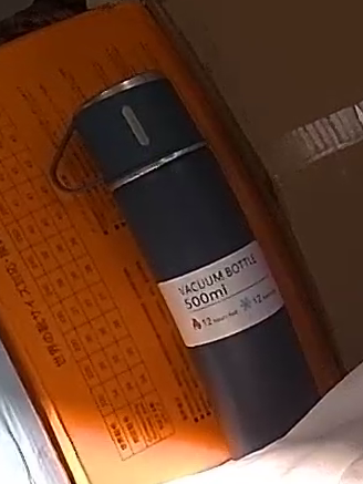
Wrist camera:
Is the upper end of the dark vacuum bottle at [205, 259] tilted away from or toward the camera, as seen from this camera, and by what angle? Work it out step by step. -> Ends: upper [111, 87]; lower [282, 439]
Axis, lower to upper (right, down, forward): (-0.44, -0.90, -0.07)
Result: 6 degrees toward.
